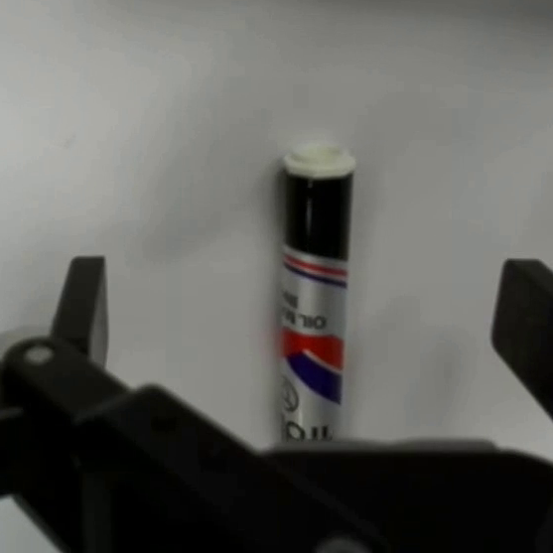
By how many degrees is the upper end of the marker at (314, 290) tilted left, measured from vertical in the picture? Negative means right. -1
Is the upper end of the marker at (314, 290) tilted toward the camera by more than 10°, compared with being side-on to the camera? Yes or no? yes
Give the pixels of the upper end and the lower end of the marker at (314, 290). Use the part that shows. (316, 144) and (312, 443)
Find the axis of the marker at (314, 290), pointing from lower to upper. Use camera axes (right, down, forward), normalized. [0.00, -0.91, -0.42]
